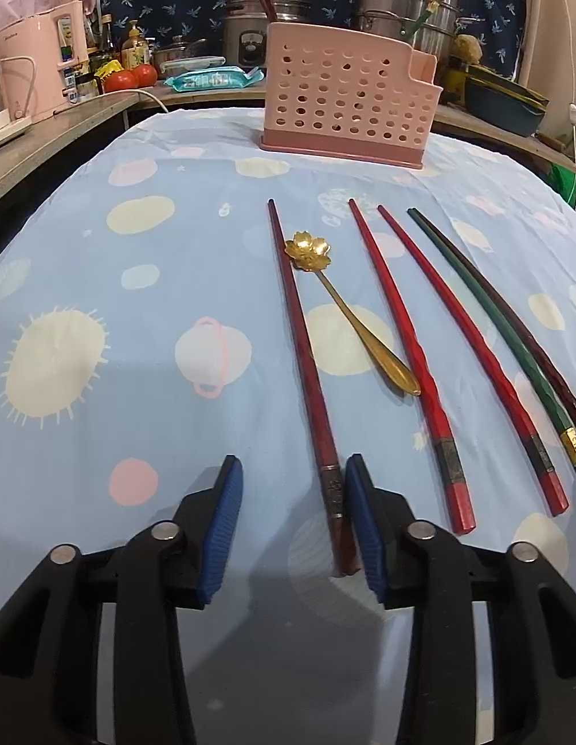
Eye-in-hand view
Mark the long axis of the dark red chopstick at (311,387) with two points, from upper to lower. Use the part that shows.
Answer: (269,199) and (349,574)
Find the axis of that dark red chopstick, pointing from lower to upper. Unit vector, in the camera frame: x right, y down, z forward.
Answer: (-0.14, -0.81, 0.56)
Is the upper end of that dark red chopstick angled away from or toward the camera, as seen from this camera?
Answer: Away from the camera.
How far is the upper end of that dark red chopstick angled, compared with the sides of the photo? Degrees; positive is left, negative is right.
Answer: 12
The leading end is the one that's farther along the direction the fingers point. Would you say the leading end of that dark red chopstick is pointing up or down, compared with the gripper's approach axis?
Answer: Up.
